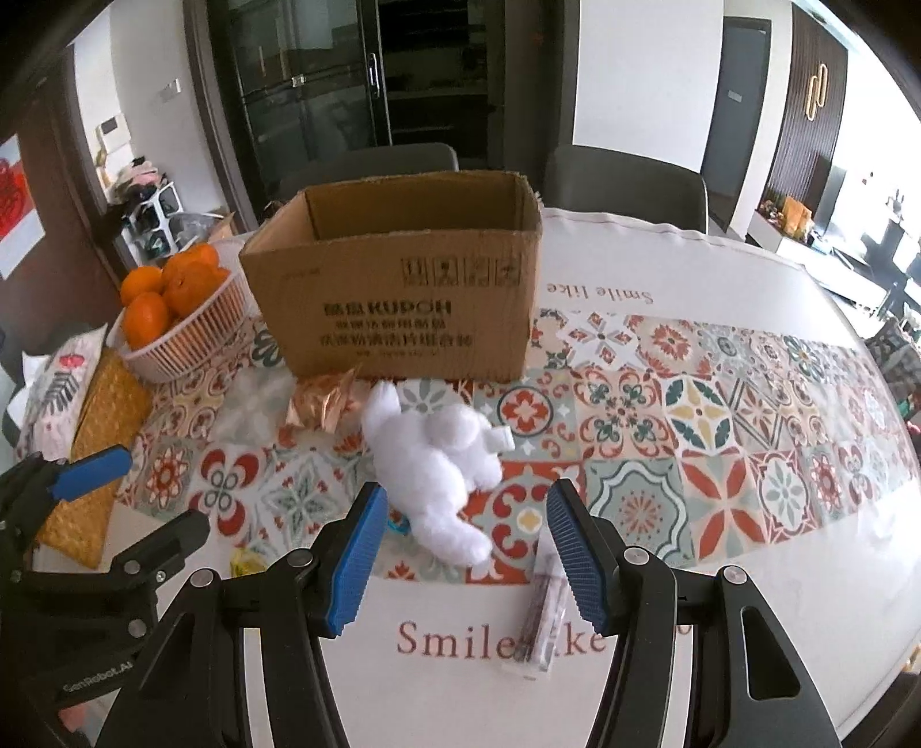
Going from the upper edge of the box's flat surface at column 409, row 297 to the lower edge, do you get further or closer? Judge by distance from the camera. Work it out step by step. Normal (right, down, forward): [-0.06, 0.76, -0.64]
Result: further
